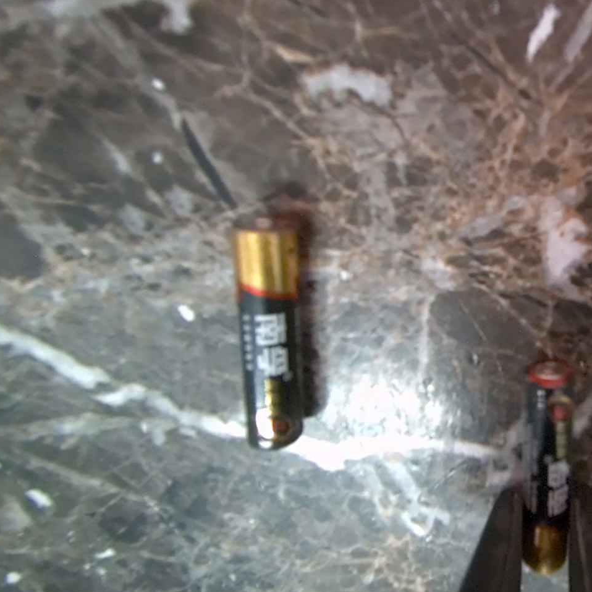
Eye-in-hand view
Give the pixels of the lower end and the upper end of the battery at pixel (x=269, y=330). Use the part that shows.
(x=276, y=448) and (x=263, y=216)

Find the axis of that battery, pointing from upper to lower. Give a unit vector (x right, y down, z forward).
[0.05, 0.95, 0.30]

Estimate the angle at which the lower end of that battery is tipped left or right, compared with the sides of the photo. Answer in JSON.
{"direction": "right", "degrees": 3}

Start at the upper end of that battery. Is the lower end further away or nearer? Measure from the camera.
Further away.

